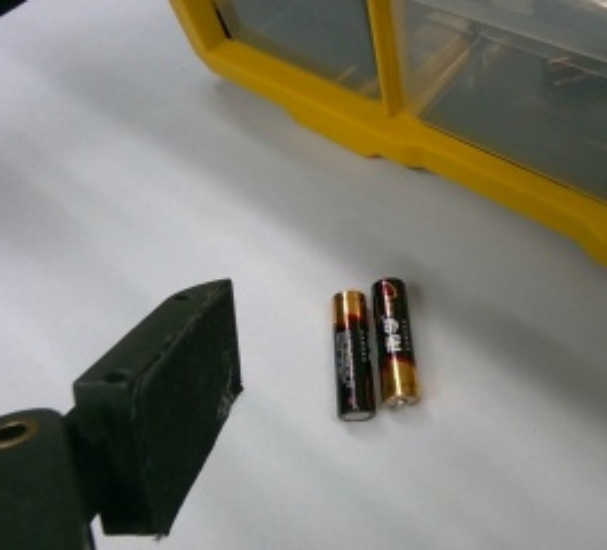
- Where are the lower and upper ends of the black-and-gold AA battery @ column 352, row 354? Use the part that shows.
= column 356, row 419 and column 348, row 291
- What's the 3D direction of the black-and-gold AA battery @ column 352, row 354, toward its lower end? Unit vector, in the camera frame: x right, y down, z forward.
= [0.01, 0.89, -0.46]
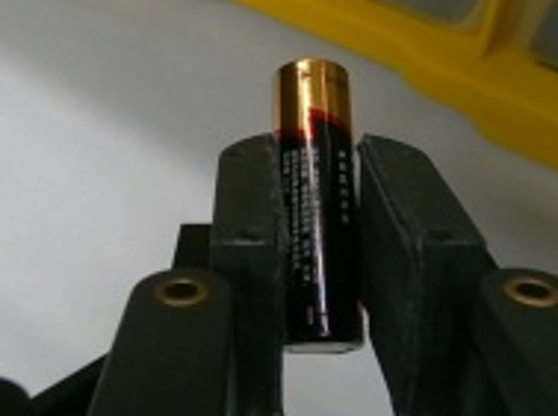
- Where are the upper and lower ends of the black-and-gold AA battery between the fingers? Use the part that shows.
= column 310, row 59 and column 328, row 350
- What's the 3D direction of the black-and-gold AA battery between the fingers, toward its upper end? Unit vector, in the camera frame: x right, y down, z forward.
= [-0.04, -0.96, 0.28]
